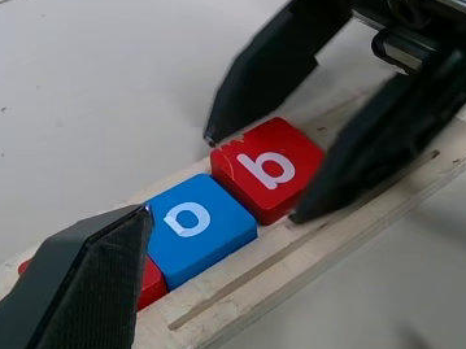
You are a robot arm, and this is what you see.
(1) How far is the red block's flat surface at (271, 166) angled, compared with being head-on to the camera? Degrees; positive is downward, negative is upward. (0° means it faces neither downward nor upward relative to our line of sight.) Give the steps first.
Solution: Normal (right, down, forward): [-0.04, -0.69, -0.72]
Result: -44
